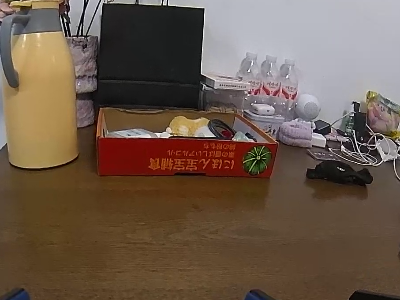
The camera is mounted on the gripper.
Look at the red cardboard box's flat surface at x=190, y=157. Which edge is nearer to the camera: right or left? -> Left
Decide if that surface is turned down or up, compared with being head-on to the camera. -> Down
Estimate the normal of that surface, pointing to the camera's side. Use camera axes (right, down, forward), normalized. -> (0.24, 0.37, -0.90)
